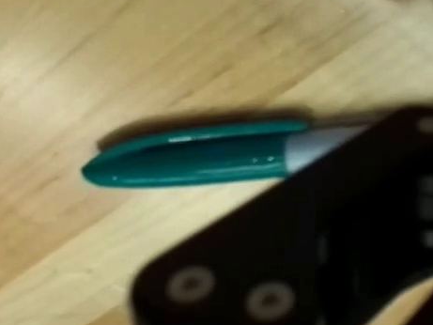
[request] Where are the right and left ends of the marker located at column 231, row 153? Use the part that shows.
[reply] column 365, row 138 and column 82, row 170
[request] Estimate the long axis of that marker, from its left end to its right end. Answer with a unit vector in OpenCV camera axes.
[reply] [0.95, -0.08, -0.30]
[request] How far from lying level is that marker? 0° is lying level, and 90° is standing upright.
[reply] 1°
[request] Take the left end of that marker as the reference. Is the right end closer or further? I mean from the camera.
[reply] Closer
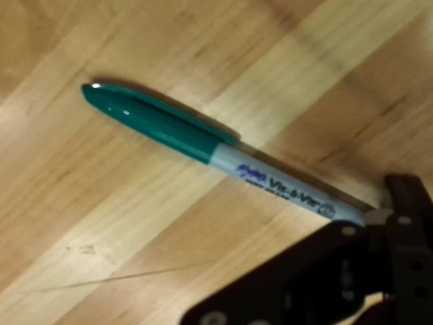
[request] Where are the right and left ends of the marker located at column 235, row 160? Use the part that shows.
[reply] column 362, row 226 and column 84, row 82
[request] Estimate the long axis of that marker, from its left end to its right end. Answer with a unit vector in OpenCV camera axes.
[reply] [0.88, 0.47, -0.06]
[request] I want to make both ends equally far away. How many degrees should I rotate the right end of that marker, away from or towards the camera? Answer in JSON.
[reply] {"turn": "away", "degrees": 1}
